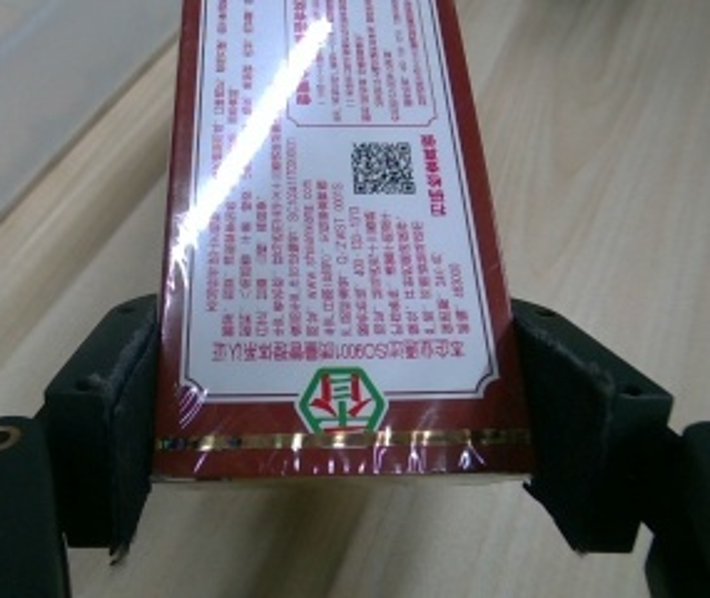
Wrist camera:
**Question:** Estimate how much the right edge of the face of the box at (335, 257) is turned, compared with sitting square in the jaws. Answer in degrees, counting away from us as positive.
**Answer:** 1

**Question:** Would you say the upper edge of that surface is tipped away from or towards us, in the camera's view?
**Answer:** away

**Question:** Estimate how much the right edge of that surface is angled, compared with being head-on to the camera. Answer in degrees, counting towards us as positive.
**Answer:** -7

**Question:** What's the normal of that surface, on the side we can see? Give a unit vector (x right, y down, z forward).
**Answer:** [0.15, -0.32, -0.94]

